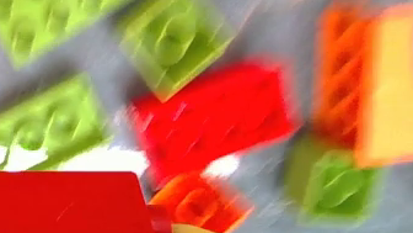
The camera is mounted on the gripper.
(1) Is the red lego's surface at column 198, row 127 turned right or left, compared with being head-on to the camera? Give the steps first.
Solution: Normal (right, down, forward): x=0.42, y=0.32, z=-0.85
Result: Right.
